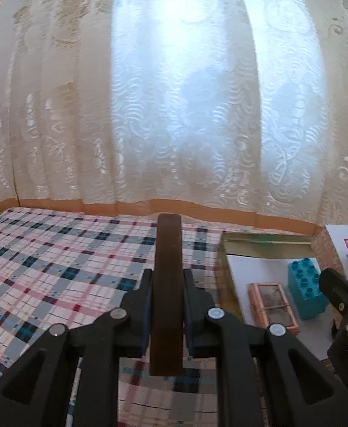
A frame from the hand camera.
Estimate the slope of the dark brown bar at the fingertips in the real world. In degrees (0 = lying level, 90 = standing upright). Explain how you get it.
Ends: upper 168,213; lower 166,376
Axis, lower to upper (right, down, forward): [-0.01, -0.78, 0.63]
Up: [0.05, -0.92, -0.40]
Result: 28 degrees
